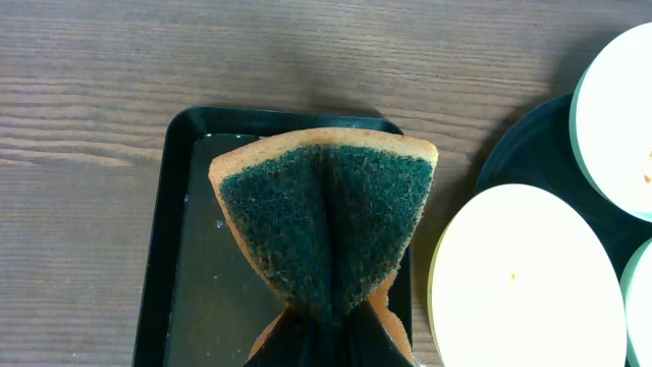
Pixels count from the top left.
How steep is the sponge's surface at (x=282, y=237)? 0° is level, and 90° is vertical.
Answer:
13°
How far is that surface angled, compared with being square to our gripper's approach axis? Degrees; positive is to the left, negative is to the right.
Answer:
-4
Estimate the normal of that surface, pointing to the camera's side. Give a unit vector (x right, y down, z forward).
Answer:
(0.06, 0.00, -1.00)
